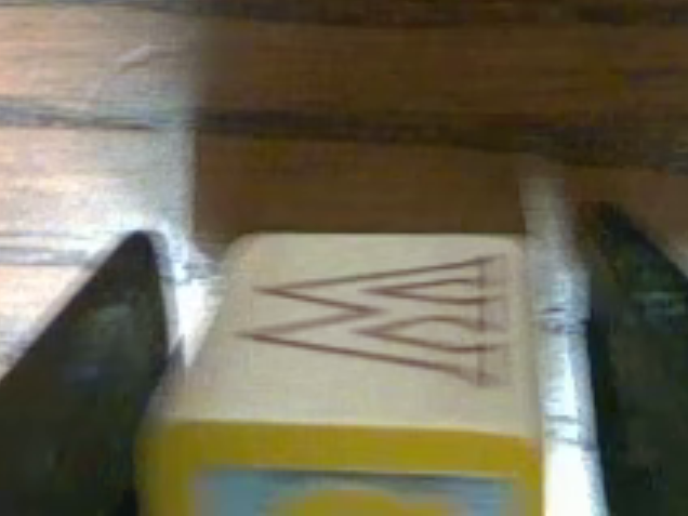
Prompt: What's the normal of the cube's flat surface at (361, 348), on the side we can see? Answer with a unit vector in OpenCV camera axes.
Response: [-0.01, -0.88, -0.48]

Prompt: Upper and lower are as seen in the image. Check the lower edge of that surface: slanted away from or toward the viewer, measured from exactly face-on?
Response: toward

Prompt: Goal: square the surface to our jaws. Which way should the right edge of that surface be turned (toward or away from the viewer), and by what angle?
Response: turn it away from the viewer by 1°

